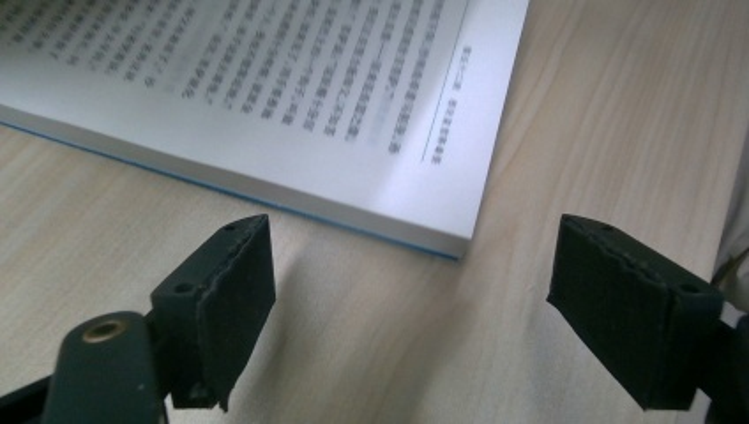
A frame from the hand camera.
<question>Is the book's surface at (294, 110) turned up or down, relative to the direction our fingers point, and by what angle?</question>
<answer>up by 39°</answer>
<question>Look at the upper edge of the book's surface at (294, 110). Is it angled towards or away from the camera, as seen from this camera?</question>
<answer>away from the camera</answer>
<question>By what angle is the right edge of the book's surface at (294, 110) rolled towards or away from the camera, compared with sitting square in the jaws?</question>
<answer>away from the camera by 4°</answer>
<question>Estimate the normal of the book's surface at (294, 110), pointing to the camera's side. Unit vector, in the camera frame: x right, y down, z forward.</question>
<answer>[0.07, -0.37, -0.93]</answer>
